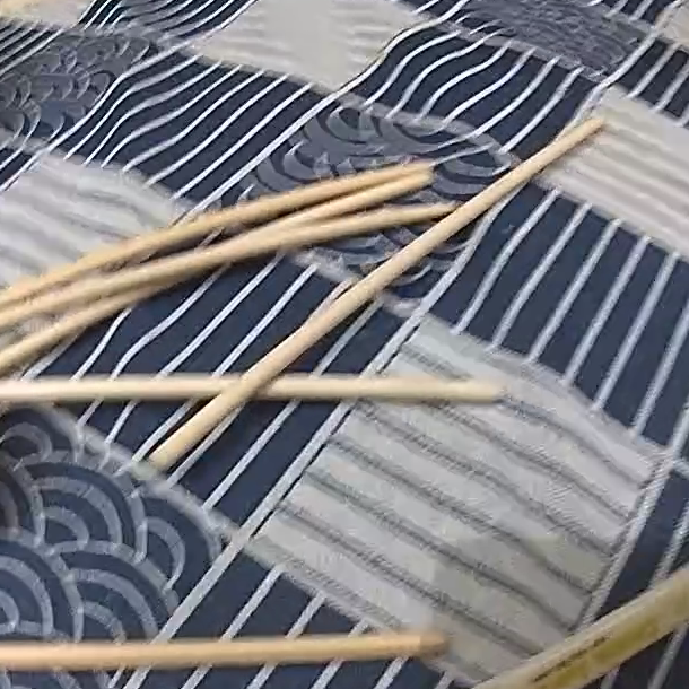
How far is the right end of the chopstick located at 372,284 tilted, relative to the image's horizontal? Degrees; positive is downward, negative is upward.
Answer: -38
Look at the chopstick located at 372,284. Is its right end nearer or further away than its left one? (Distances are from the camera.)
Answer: Further away
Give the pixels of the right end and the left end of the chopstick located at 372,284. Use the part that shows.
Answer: 600,119 and 154,467
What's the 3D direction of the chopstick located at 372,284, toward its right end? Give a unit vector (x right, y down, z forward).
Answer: x=0.68, y=-0.58, z=0.44
